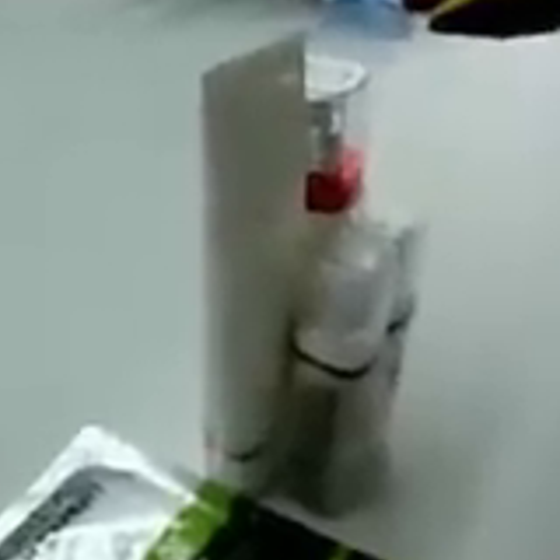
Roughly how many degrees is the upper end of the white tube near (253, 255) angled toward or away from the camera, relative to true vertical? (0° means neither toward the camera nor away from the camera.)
Away by 5 degrees

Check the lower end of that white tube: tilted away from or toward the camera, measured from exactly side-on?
Away

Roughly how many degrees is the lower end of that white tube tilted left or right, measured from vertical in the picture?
Left by 3 degrees

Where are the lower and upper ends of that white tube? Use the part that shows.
(235, 478) and (262, 34)

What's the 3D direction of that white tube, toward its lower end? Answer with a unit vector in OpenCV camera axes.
(-0.08, 0.87, 0.49)

